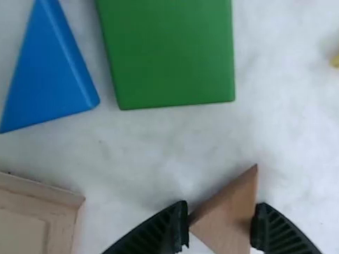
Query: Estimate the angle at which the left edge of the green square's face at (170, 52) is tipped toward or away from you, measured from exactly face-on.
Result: away from me by 6 degrees
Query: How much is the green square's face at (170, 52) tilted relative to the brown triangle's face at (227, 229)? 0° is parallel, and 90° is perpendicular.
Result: 3 degrees
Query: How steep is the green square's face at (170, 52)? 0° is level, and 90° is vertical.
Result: 1 degree
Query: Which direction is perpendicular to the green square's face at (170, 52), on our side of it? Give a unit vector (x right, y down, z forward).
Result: x=-0.11, y=0.35, z=-0.93
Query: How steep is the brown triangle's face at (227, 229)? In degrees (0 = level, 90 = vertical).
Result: 3 degrees
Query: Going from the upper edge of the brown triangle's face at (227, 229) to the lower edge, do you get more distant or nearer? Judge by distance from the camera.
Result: more distant
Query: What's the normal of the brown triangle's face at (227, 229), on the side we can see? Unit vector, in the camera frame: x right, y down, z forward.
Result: x=-0.06, y=0.34, z=-0.94
